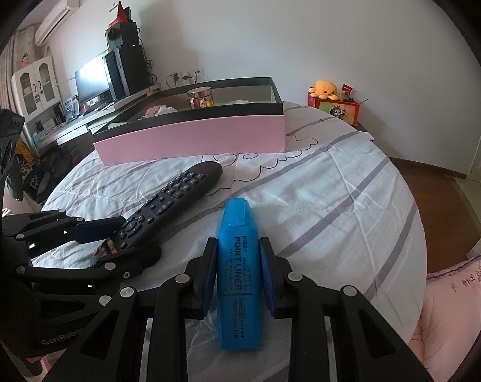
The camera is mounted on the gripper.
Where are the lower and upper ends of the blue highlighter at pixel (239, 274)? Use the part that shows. (240, 349) and (237, 198)
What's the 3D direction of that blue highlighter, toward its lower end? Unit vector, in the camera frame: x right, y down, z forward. x=0.03, y=0.73, z=-0.68
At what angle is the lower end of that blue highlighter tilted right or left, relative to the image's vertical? right by 1°
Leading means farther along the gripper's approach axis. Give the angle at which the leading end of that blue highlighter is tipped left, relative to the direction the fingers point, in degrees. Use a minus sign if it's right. 1
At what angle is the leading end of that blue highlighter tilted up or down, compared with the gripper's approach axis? up by 34°
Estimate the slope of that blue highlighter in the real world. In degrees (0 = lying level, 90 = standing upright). 6°
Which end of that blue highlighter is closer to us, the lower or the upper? lower
